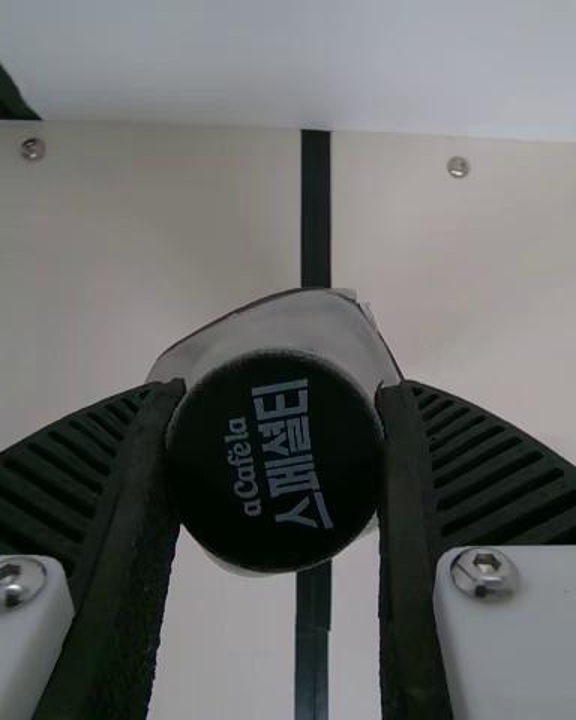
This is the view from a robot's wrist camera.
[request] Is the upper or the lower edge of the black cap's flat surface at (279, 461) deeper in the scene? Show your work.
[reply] Normal (right, down, forward): (-0.05, 0.22, -0.97)
Result: Lower
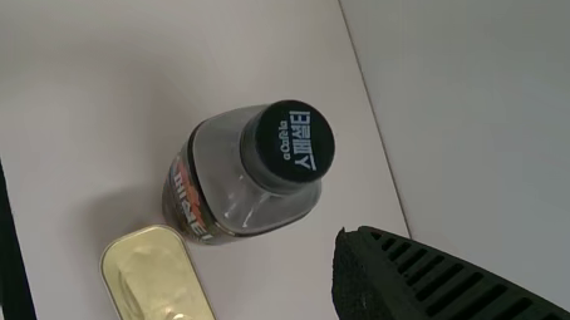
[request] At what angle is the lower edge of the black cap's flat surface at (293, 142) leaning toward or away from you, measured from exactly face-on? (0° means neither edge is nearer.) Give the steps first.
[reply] Normal (right, down, forward): (0.41, -0.26, -0.87)
Result: 18° toward
